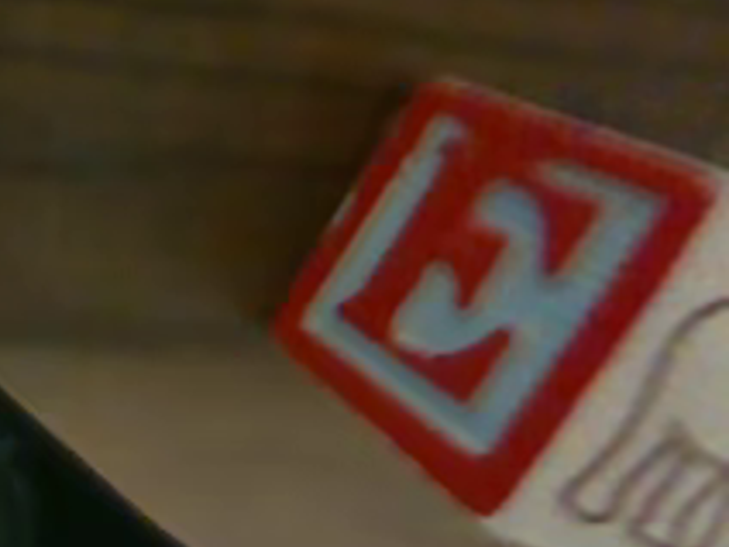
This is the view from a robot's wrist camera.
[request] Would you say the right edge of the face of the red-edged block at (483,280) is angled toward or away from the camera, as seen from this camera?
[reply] toward
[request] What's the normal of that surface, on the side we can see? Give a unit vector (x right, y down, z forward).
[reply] (-0.68, -0.35, -0.64)
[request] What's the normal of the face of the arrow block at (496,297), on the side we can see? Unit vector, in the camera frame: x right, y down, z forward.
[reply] (-0.68, -0.35, -0.65)
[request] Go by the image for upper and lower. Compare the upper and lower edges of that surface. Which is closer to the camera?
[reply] lower
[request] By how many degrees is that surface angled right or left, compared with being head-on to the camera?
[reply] 42° left
